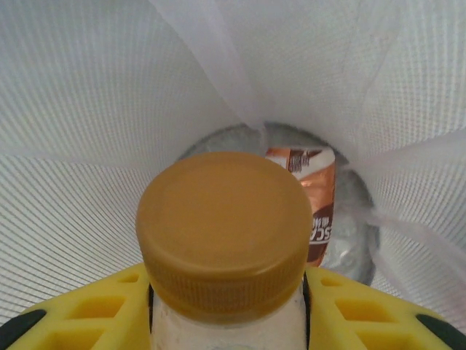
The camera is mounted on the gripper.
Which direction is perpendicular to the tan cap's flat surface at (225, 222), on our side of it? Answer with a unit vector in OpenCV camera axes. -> x=0.02, y=-0.75, z=-0.67
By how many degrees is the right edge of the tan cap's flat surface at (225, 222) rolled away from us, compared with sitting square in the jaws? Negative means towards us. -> 1
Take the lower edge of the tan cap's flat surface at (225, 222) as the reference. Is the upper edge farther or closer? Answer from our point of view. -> farther
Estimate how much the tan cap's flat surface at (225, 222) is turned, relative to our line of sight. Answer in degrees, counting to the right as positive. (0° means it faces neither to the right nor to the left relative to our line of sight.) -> 0
